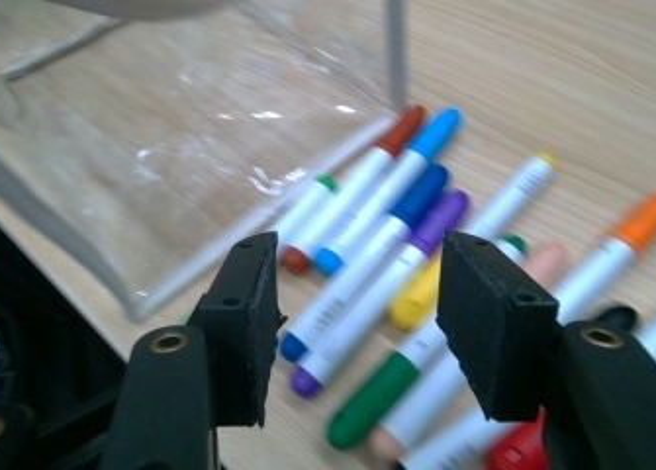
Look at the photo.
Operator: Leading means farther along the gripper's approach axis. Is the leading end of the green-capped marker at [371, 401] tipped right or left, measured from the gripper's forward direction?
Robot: right
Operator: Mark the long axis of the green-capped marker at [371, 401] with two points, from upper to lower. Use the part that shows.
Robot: [409, 360] and [331, 445]
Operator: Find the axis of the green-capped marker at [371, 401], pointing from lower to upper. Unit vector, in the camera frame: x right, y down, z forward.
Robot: x=0.71, y=-0.63, z=0.30
